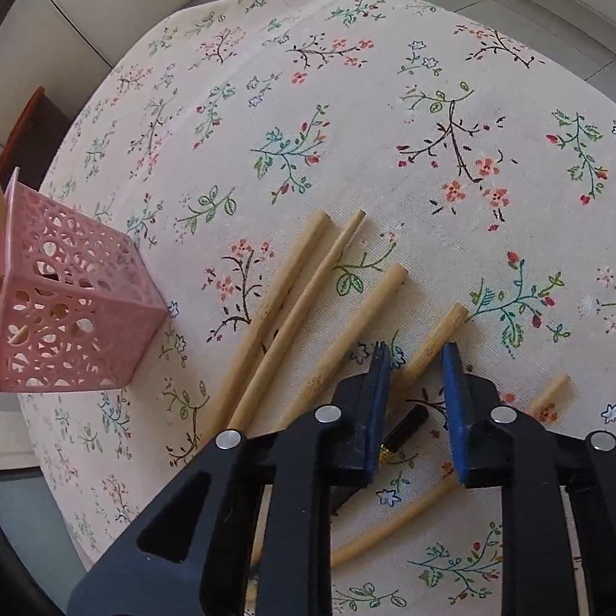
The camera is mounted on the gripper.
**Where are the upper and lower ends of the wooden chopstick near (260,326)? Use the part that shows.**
(323,211) and (210,445)

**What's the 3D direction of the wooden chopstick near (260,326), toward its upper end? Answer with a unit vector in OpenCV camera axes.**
(0.48, -0.87, -0.11)

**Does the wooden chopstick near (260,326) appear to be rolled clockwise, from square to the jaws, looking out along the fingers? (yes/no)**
Yes.

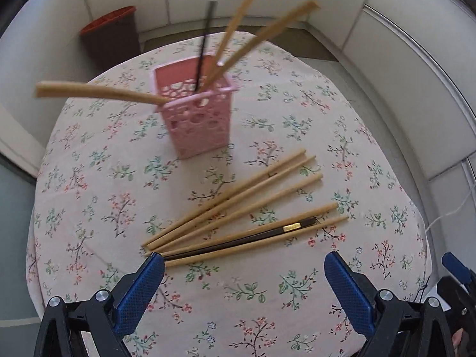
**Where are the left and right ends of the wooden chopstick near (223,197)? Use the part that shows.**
(142,246) and (305,149)

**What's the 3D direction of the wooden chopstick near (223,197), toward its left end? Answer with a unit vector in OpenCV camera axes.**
(-0.84, 0.48, -0.24)

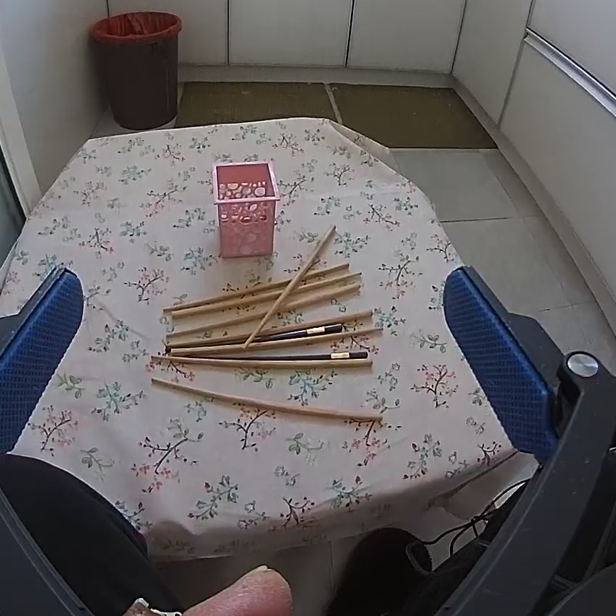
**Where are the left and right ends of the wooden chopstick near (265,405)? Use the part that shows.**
(150,380) and (382,417)

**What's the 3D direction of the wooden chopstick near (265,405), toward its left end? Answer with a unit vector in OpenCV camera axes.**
(-0.99, -0.13, 0.01)

